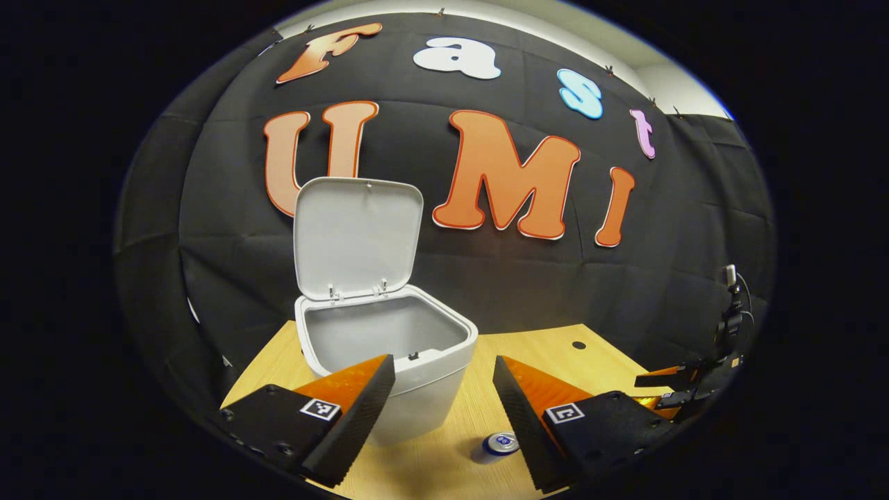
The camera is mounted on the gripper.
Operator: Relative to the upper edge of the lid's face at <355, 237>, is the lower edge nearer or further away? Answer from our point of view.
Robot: further away
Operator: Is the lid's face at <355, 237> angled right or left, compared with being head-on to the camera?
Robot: right
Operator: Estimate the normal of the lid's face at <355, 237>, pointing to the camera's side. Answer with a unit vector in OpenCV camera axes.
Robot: (0.60, 0.36, -0.71)
